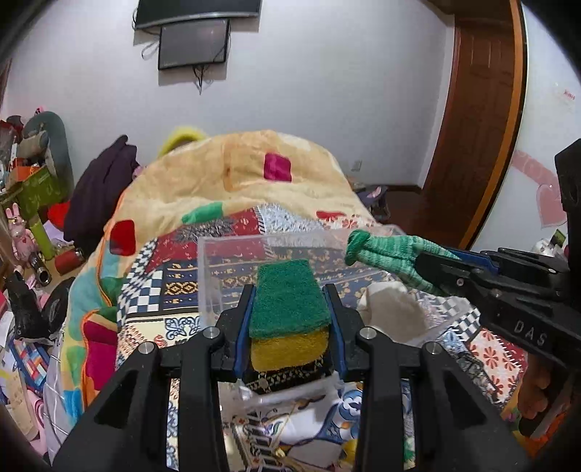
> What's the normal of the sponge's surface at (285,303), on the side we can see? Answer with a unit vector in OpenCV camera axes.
(-0.06, -0.93, -0.35)
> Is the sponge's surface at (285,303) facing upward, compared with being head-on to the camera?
Yes.
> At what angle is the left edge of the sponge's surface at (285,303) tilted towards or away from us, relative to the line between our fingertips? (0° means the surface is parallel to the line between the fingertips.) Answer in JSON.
{"direction": "away", "degrees": 4}
